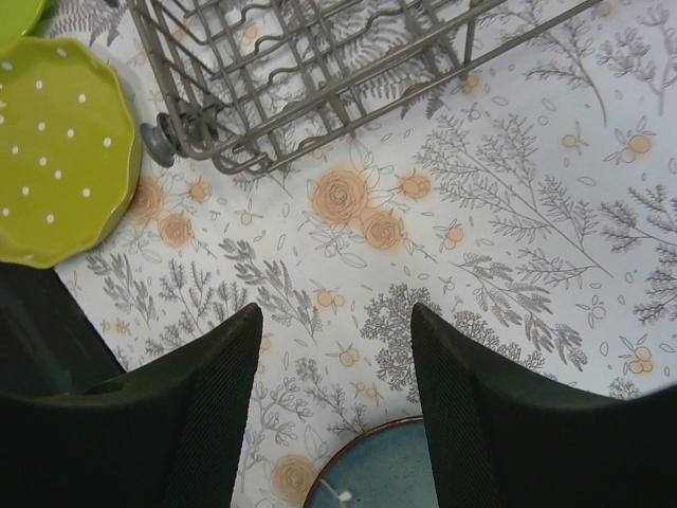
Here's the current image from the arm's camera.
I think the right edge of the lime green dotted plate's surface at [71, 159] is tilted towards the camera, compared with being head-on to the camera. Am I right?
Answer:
yes
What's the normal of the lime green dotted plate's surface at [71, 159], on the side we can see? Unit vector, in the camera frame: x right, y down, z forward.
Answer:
[-0.22, -0.02, -0.98]
